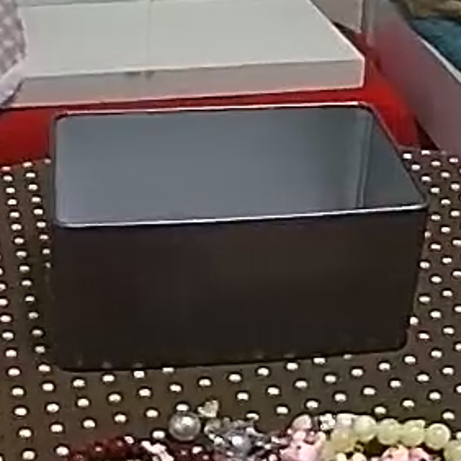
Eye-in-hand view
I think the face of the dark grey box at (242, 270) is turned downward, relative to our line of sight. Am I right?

yes

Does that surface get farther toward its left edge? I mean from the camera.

no

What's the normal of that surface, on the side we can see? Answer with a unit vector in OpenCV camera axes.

x=0.15, y=0.52, z=-0.84

